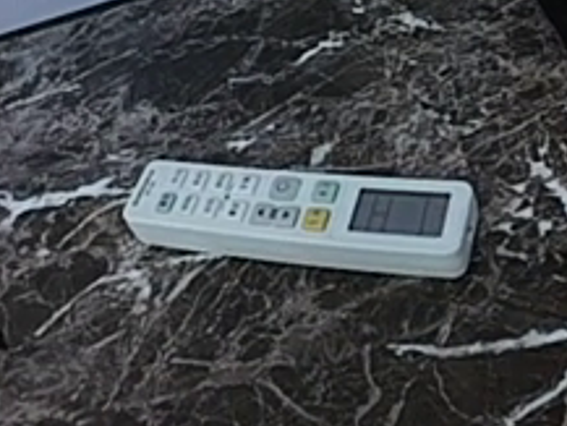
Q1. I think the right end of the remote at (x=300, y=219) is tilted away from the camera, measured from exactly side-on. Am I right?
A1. No

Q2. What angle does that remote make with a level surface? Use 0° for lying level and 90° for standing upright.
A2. 1°

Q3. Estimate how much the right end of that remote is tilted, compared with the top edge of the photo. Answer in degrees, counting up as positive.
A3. -6

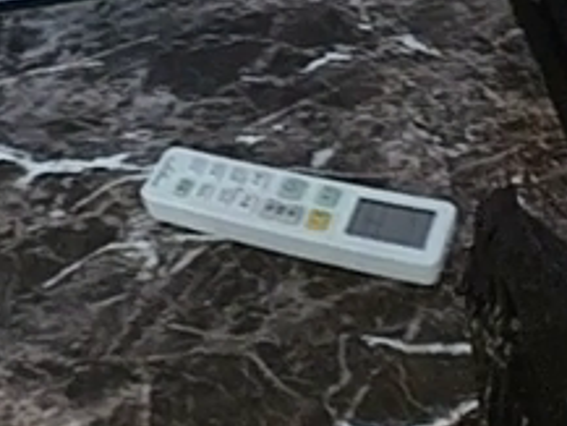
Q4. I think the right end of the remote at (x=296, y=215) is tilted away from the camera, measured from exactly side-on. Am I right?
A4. No

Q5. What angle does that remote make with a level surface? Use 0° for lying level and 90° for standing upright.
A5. 1°

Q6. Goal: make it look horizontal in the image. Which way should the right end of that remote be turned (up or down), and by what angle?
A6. Turn it up by 13°

